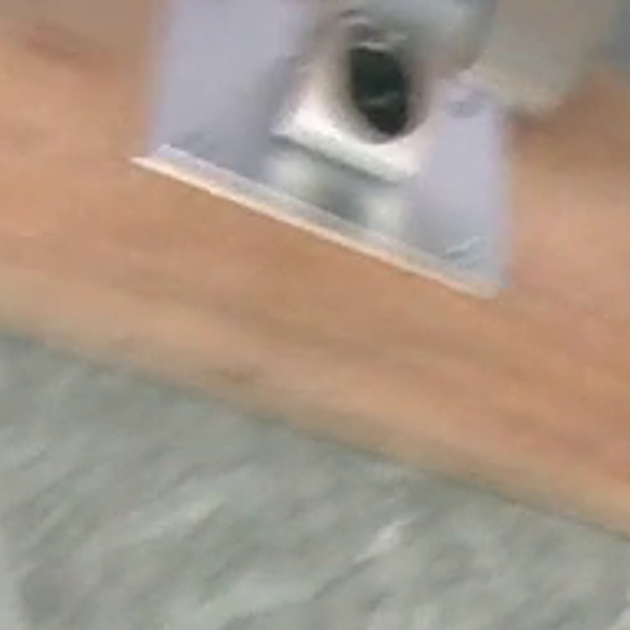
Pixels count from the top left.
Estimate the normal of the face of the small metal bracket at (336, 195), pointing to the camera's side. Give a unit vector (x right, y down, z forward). (0.32, -0.66, -0.68)
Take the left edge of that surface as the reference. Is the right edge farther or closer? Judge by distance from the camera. farther
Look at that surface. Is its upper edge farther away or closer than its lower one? farther away
